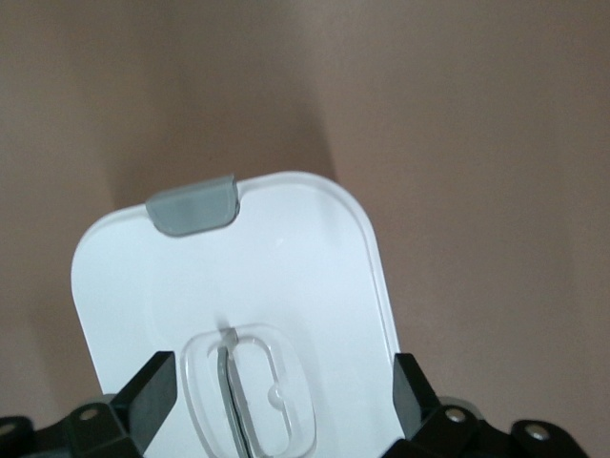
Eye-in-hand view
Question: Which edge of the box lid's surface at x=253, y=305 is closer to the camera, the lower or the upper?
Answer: Upper

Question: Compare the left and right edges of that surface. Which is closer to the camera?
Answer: Right

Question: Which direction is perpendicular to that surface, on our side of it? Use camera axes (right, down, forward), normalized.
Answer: [-0.09, 0.18, -0.98]

